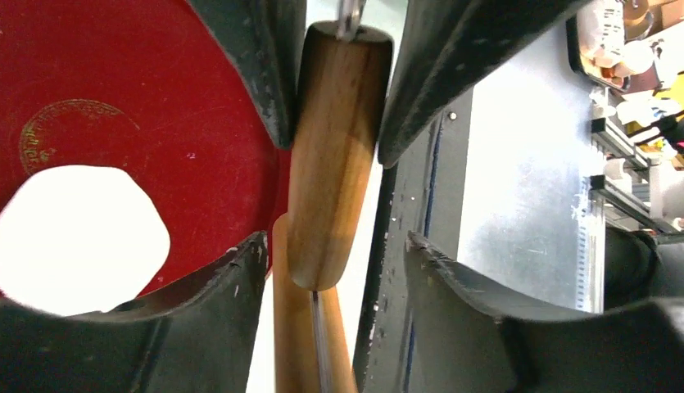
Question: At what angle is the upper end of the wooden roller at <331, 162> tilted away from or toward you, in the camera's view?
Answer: 31 degrees toward

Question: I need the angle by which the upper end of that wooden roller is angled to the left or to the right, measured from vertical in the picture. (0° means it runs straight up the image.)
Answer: 9 degrees right

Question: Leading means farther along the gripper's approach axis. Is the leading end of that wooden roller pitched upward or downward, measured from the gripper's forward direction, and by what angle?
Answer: 73 degrees up

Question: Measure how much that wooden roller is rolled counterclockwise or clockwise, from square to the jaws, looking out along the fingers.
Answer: 9 degrees CW

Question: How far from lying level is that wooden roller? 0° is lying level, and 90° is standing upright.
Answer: 36 degrees

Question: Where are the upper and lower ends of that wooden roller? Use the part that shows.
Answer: <353, 25> and <311, 290>

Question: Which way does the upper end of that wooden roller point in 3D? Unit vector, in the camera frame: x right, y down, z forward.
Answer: x=0.15, y=-0.83, z=-0.53

